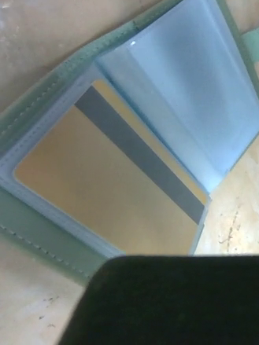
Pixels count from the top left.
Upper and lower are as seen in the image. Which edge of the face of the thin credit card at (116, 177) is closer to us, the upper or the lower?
the lower edge
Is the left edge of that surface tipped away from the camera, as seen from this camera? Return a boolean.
false
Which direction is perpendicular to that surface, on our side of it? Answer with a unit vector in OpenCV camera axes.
x=0.72, y=-0.16, z=-0.67
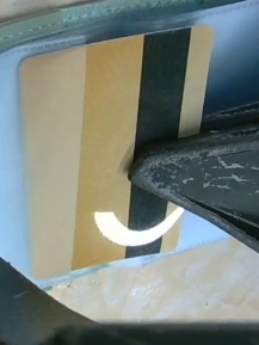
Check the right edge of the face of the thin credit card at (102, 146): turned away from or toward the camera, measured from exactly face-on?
away from the camera
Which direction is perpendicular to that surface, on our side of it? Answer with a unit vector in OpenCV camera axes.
x=0.46, y=0.54, z=-0.70
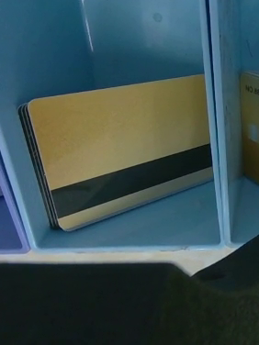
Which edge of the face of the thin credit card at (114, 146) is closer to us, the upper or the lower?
the upper edge
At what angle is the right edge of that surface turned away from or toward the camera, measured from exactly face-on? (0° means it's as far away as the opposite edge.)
22° away from the camera
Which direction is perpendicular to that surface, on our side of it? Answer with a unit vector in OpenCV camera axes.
x=0.39, y=0.33, z=-0.86
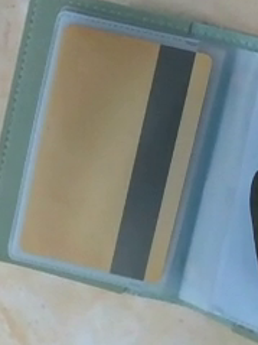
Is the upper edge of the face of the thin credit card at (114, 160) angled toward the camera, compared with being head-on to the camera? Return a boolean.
true
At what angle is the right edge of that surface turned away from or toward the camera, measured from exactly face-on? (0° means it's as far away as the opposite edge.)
3° toward the camera
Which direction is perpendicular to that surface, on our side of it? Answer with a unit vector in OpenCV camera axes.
x=-0.04, y=0.22, z=-0.98
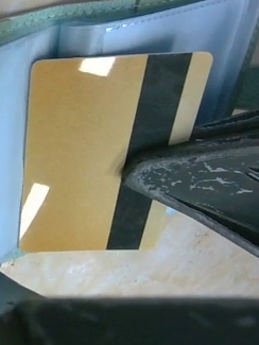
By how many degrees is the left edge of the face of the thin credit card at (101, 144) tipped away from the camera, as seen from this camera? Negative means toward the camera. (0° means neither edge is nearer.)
-21
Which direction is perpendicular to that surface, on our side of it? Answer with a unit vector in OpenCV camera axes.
x=0.34, y=0.55, z=-0.76
